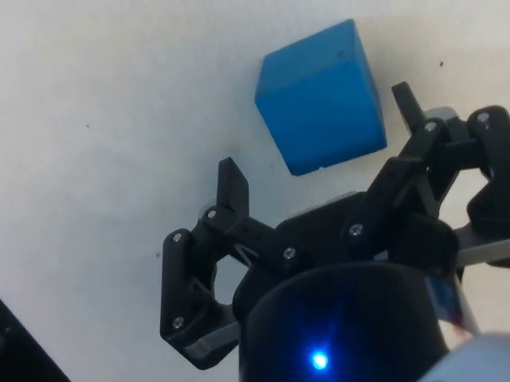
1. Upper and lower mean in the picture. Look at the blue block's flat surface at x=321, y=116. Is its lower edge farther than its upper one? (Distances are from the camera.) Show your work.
Normal (right, down, forward): [-0.17, 0.58, -0.80]
Result: yes
